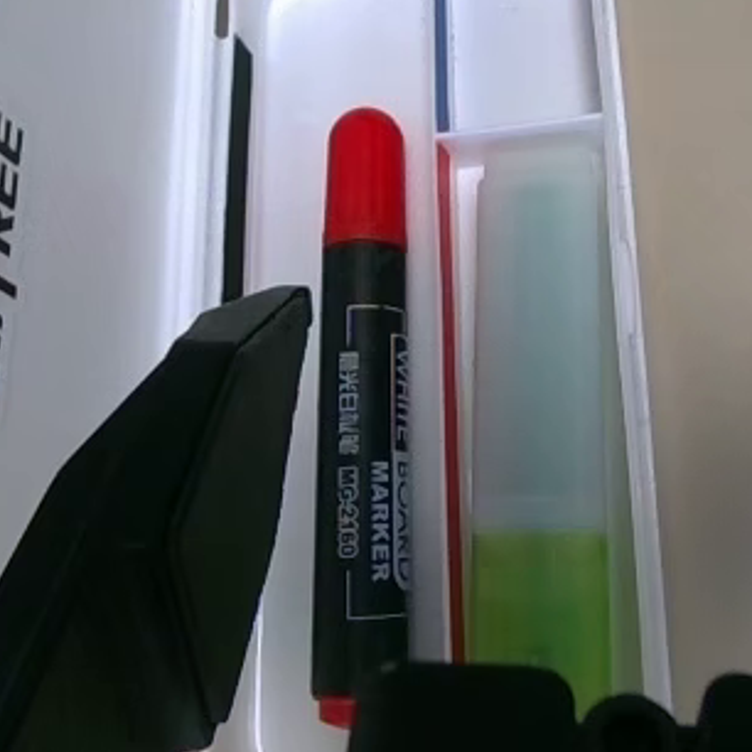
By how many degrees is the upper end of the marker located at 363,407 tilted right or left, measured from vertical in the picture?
1° right

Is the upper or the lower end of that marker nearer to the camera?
the lower end

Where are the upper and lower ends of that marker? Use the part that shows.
366,109 and 360,725

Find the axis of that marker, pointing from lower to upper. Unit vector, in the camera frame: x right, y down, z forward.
x=0.00, y=-0.97, z=0.22

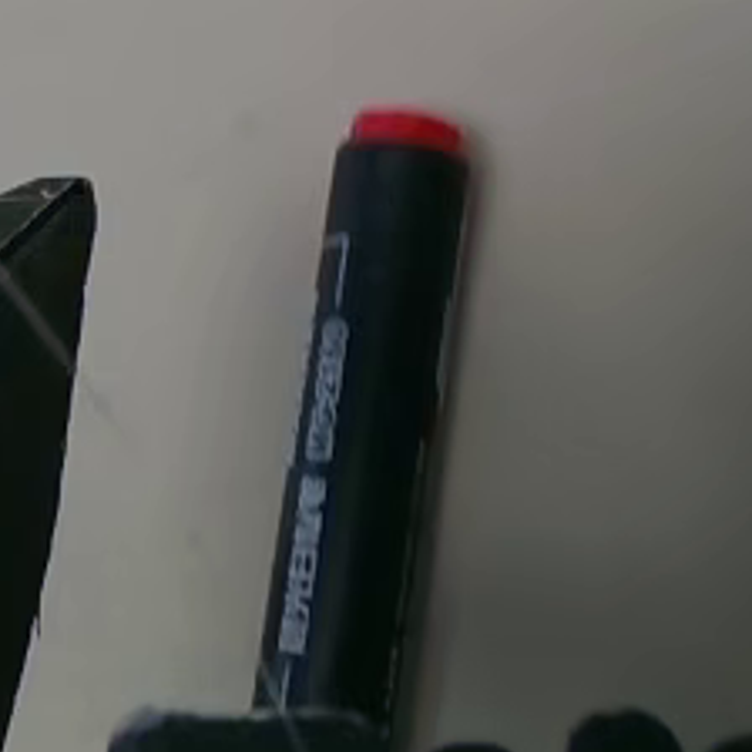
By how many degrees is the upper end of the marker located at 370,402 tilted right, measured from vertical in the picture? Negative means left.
8

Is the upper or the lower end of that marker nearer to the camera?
the lower end

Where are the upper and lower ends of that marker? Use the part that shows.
413,111 and 323,717

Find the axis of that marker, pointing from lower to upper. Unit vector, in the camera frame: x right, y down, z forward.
x=0.15, y=-0.97, z=0.20

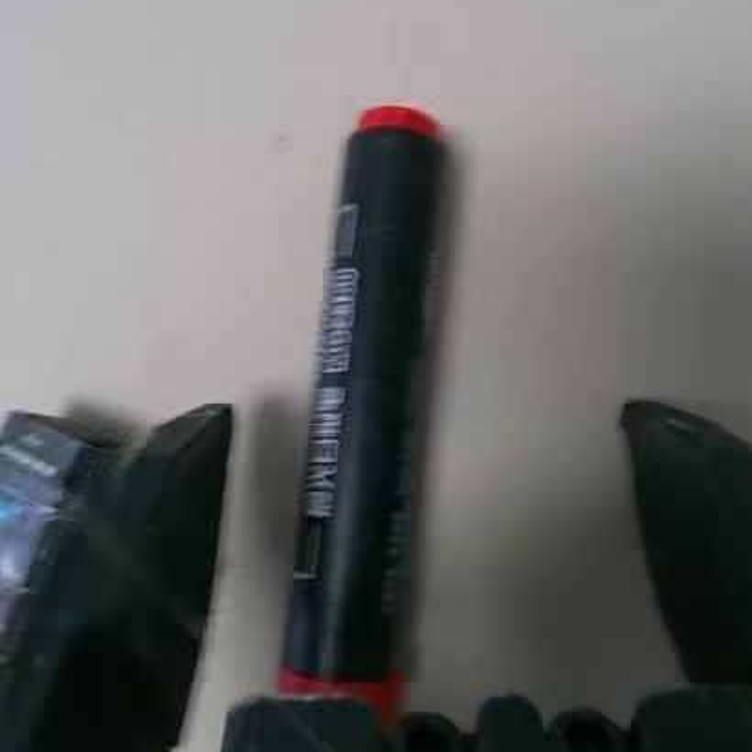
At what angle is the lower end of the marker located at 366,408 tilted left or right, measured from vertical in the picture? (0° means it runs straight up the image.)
7° left

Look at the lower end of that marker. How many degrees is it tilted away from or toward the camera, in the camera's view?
8° toward the camera

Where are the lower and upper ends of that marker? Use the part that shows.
330,717 and 402,107

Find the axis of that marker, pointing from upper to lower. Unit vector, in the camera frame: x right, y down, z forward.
x=-0.11, y=0.98, z=-0.16

